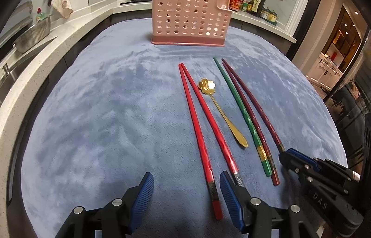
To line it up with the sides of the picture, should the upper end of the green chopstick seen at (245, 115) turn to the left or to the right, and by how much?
Turn it right by 25 degrees.
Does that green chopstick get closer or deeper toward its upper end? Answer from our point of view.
Deeper.
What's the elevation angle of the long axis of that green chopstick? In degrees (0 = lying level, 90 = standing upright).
0 degrees.
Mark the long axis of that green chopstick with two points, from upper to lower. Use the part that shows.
(213, 57) and (269, 176)
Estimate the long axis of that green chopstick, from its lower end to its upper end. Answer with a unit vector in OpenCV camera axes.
(-0.17, -0.80, 0.57)
